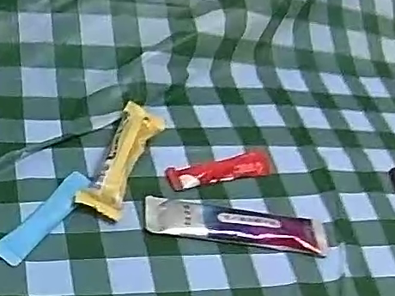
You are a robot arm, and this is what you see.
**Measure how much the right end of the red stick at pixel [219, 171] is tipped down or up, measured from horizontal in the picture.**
up by 12 deg

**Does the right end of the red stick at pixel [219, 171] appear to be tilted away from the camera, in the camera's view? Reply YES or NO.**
YES

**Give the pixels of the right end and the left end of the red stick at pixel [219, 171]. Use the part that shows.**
[271, 160] and [166, 183]

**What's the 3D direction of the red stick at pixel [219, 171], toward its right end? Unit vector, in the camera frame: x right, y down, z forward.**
(0.86, -0.17, 0.48)

